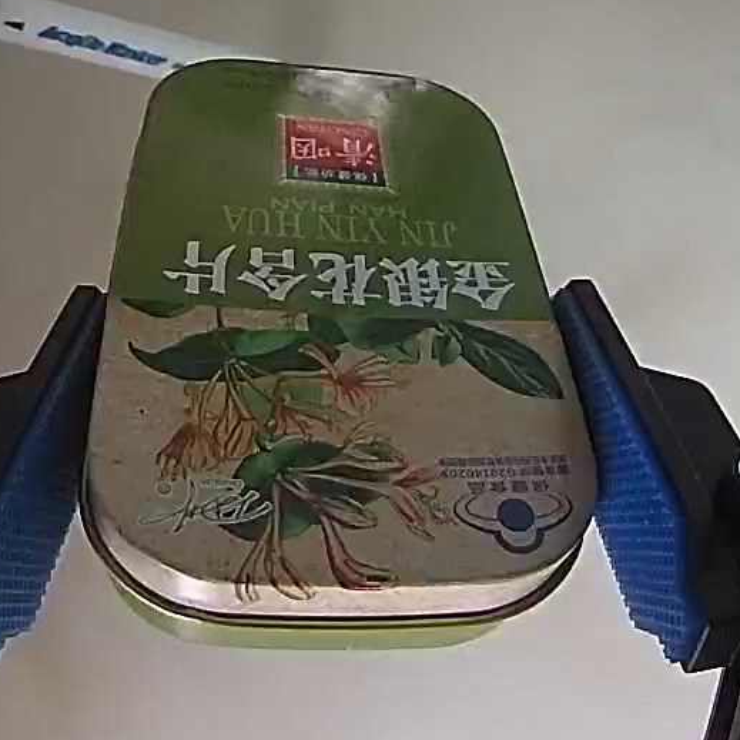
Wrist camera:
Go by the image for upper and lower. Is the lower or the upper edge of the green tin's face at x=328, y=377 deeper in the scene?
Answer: upper
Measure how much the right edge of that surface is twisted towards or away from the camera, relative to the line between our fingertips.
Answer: 7° away
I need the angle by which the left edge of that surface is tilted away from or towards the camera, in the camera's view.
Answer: 8° towards
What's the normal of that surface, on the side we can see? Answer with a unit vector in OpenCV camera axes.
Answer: [0.15, -0.55, -0.82]
